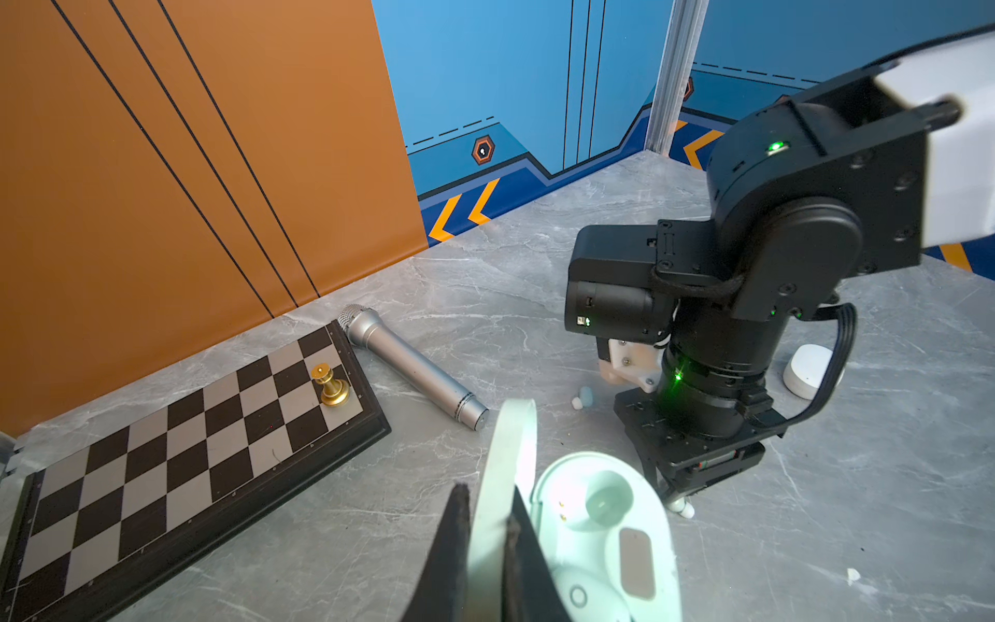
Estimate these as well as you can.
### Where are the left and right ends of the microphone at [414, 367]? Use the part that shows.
[342, 310] and [484, 423]

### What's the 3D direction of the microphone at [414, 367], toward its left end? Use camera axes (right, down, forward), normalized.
[-0.79, -0.44, 0.42]

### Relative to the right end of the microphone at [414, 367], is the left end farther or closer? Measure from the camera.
farther

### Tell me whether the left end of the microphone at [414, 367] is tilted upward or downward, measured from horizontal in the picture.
up

